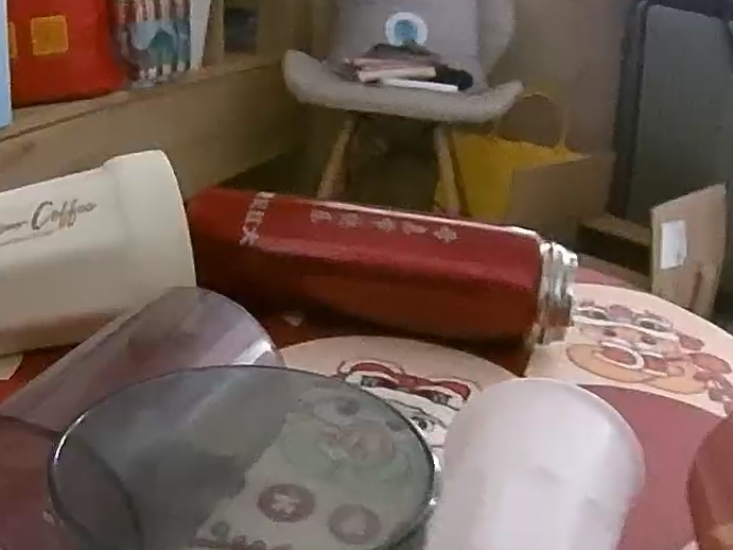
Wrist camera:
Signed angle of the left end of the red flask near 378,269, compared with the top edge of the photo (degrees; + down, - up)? -9
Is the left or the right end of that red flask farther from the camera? the left end
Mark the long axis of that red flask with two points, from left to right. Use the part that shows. 182,241 and 571,304
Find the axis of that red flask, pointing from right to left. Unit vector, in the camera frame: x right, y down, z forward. (-0.98, -0.15, 0.15)
